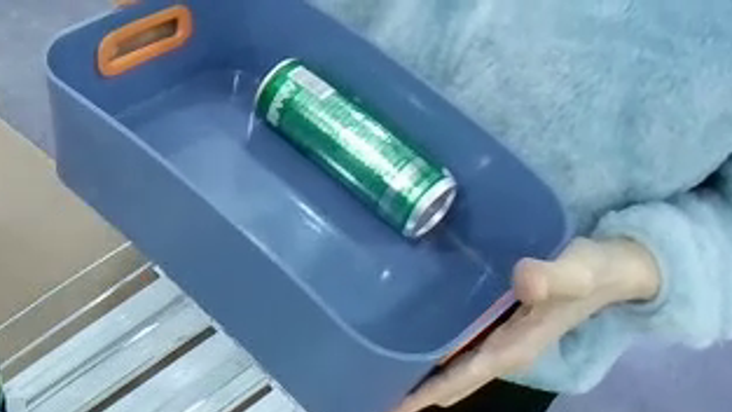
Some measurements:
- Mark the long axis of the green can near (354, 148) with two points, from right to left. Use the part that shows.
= (442, 220) and (262, 81)
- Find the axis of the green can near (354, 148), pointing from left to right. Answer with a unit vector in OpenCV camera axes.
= (0.74, 0.61, -0.29)
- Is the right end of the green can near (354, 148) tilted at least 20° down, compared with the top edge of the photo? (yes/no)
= yes
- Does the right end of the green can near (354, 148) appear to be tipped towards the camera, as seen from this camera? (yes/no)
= yes
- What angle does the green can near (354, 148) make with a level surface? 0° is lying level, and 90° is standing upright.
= 1°
